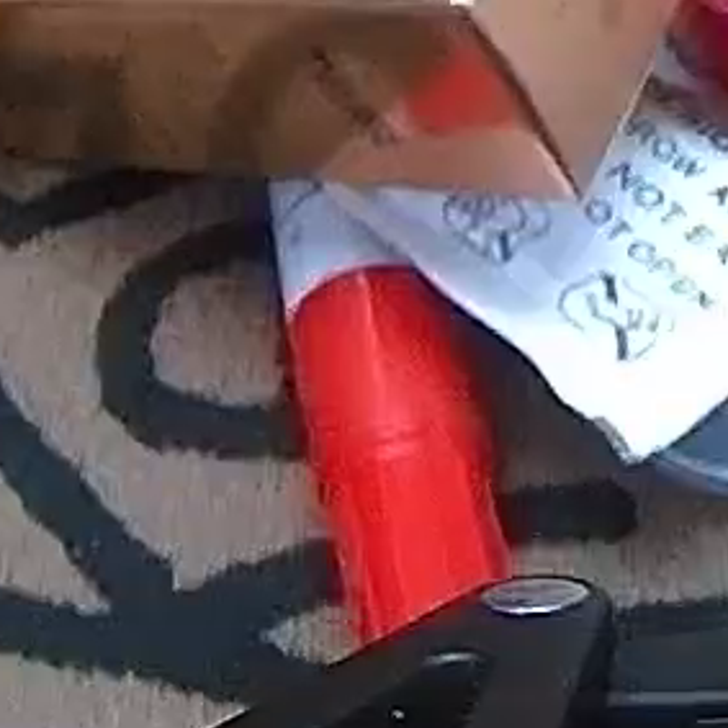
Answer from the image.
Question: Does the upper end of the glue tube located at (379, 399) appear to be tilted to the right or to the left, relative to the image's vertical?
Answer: left

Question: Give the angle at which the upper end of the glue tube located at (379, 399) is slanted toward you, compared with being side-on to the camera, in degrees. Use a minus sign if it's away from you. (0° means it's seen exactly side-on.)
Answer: -38

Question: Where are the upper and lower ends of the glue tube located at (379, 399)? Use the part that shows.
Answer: (318, 176) and (451, 620)

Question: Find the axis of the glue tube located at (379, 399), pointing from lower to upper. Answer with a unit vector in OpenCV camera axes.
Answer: x=-0.22, y=-0.75, z=0.63

